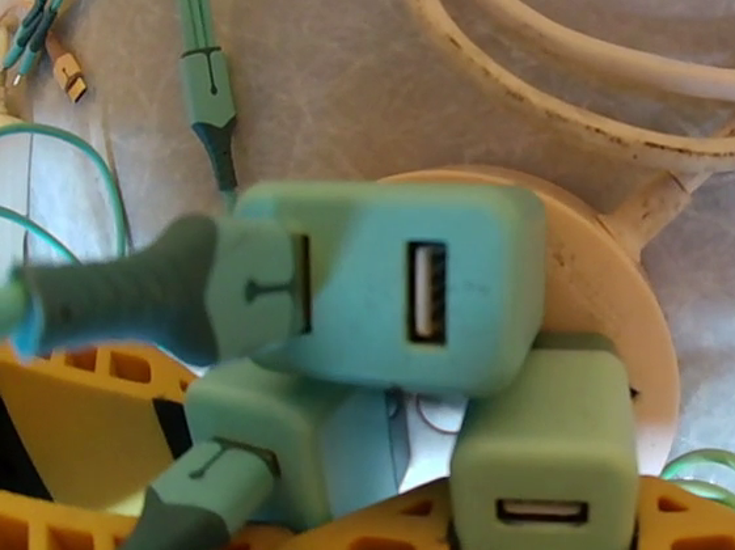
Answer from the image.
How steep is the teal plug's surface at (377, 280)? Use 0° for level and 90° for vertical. 3°
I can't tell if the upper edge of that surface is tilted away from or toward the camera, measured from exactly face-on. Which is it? toward
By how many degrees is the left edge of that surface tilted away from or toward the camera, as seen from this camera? 18° away
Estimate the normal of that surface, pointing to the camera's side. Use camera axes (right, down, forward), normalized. x=-0.33, y=0.19, z=-0.93
